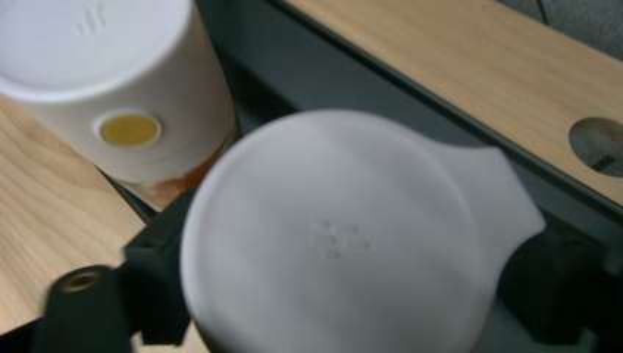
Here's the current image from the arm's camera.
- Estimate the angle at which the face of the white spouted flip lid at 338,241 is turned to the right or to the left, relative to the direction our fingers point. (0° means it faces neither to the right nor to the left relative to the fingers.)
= Right by 1°.
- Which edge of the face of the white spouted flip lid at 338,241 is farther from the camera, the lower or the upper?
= Upper.
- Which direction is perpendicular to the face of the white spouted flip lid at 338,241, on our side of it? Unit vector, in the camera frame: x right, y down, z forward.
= x=0.02, y=-0.45, z=-0.89
